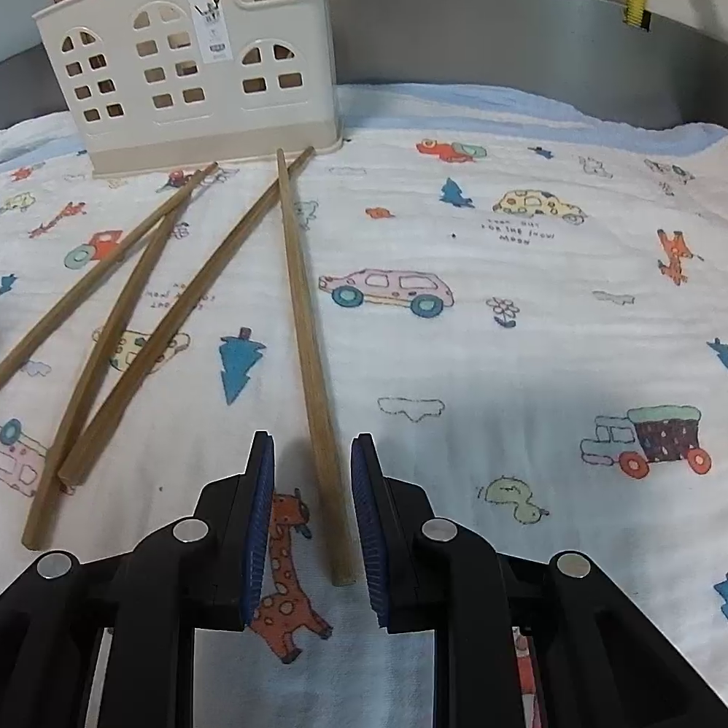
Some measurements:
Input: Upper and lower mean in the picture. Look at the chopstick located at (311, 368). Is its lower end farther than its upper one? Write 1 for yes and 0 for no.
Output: 0
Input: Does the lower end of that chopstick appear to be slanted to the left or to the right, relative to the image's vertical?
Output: Right
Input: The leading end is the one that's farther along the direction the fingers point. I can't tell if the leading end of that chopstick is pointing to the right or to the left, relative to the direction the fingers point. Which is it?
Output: Left
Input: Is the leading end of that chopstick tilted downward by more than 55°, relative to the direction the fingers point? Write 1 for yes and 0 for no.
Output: 0
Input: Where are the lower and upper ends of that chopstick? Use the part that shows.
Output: (345, 585) and (278, 150)
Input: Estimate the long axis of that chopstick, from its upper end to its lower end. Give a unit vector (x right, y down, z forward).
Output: (0.19, 0.80, -0.57)
